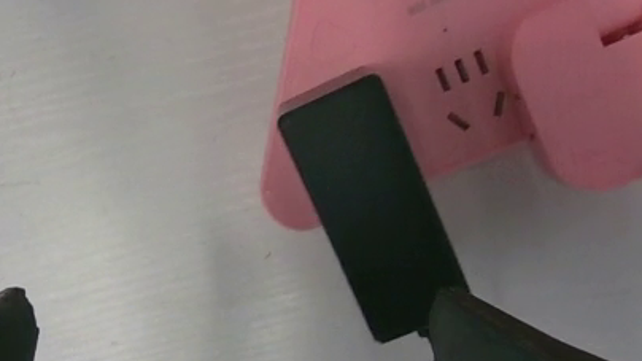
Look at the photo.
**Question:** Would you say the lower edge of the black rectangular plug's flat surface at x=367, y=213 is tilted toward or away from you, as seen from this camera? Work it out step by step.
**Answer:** Normal (right, down, forward): [0.00, 0.19, -0.98]
Result: Away.

